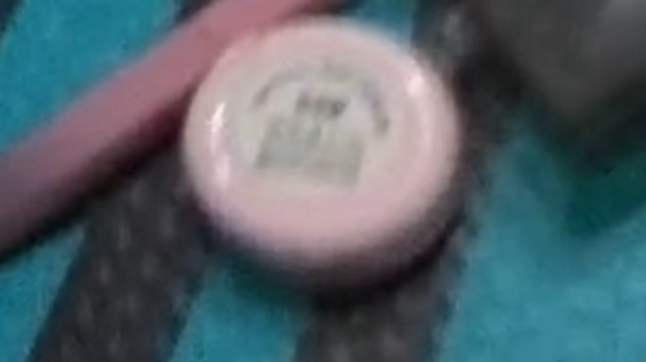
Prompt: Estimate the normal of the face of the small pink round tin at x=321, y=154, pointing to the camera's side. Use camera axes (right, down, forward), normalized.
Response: (-0.14, -0.31, -0.94)

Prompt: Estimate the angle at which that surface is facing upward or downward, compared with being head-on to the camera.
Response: up by 19°

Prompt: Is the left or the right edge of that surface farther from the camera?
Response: left

